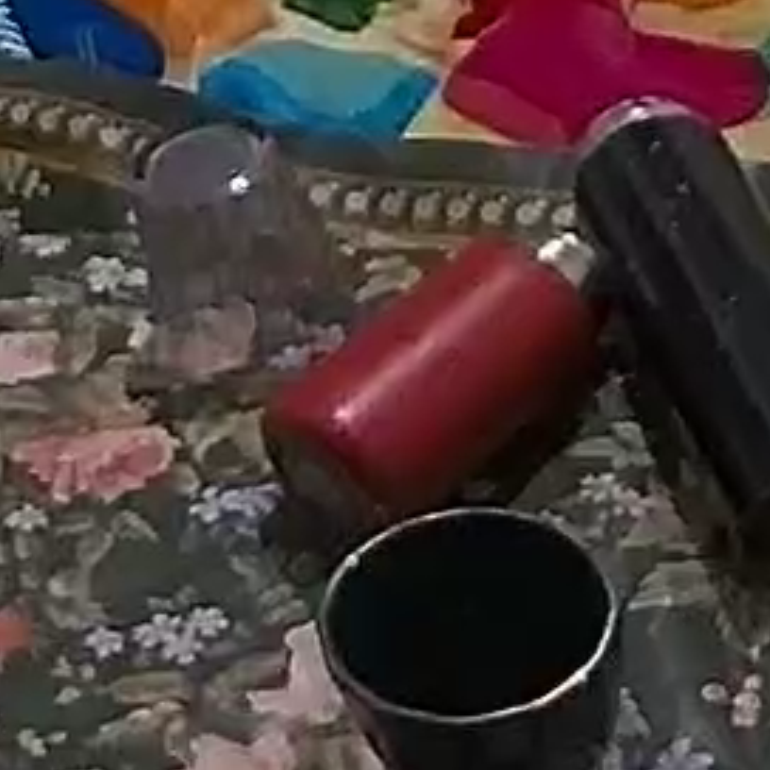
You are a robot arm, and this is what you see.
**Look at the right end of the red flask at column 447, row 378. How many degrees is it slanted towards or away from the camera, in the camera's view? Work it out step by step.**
Ends: right column 596, row 254; left column 294, row 496
Axis, left to right (right, down, forward): (0.69, -0.57, 0.44)
Result: 28° away

